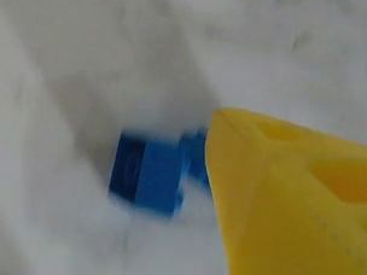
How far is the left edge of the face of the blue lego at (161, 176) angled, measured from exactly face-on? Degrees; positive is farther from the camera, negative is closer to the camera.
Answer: -26
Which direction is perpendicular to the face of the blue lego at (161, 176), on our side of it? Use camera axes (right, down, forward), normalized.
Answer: [0.47, 0.05, -0.88]
